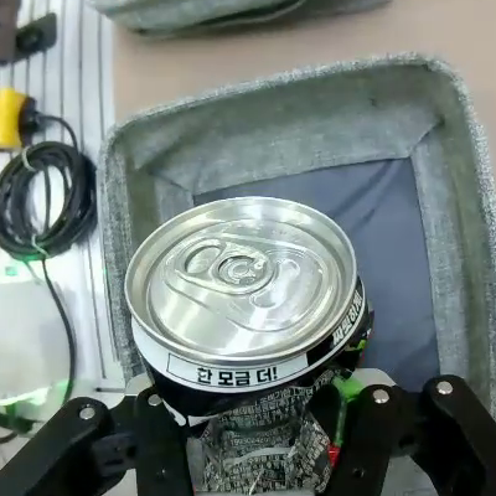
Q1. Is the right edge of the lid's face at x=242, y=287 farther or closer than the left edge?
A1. closer

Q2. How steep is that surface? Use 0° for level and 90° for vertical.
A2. 34°

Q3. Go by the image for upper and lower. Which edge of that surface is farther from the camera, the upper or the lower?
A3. upper

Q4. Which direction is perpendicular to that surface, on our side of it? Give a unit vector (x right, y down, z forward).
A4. [-0.12, -0.56, -0.82]

